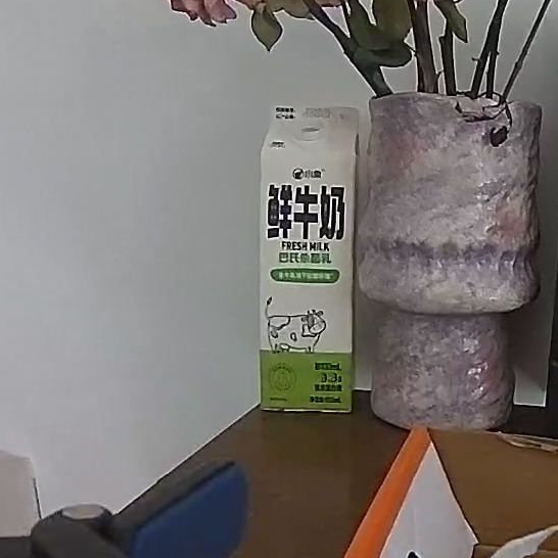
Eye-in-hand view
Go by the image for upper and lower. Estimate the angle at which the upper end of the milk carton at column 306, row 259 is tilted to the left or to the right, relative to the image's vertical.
0°

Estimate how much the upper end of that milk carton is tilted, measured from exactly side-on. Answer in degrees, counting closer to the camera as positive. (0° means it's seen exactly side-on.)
7

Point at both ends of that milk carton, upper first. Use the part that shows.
column 310, row 106 and column 307, row 412

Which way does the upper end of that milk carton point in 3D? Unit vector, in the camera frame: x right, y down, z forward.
[0.00, -0.99, -0.14]

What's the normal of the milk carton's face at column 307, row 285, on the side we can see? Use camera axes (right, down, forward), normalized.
[-0.17, 0.15, -0.97]

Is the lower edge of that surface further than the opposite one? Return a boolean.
true

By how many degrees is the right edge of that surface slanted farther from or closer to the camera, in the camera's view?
closer to the camera by 8°

